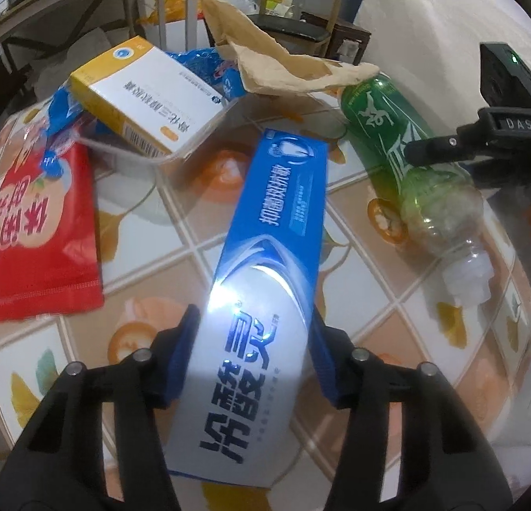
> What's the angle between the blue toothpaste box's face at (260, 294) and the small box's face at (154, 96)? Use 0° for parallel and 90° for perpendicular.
31°
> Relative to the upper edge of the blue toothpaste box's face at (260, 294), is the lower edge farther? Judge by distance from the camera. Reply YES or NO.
NO
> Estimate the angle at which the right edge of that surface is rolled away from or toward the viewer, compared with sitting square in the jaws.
Away by 5°
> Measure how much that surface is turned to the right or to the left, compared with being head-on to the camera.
Right by 7°
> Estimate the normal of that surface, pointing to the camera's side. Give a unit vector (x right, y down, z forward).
x=0.14, y=-0.40, z=-0.90
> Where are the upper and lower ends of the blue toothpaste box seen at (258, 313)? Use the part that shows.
(301, 136) and (207, 483)
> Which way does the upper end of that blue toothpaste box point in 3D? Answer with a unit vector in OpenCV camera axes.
x=0.24, y=-0.87, z=0.43
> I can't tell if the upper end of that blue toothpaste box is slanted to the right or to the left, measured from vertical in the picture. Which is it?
Right
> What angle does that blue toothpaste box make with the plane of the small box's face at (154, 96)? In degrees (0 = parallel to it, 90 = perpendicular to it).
9°
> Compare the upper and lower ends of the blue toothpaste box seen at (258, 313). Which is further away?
Upper
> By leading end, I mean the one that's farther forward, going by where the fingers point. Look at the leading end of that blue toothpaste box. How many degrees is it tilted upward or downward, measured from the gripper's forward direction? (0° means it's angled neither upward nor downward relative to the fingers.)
Up by 48°
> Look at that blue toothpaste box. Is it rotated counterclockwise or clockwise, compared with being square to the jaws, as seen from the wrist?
CW
